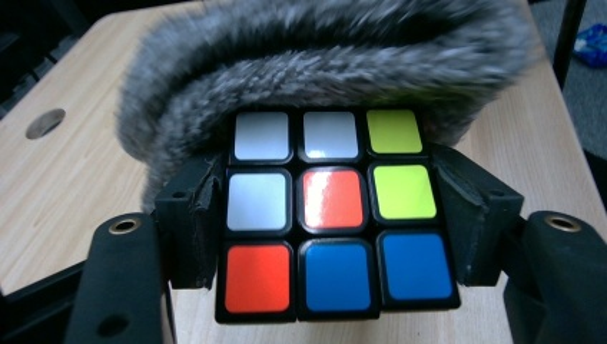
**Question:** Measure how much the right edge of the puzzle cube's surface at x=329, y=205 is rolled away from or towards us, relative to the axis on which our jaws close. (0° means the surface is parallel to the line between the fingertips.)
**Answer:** away from us by 1 degree

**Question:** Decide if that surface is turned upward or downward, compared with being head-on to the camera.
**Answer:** upward

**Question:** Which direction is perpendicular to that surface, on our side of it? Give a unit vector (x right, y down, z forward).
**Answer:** x=0.02, y=-0.41, z=-0.91

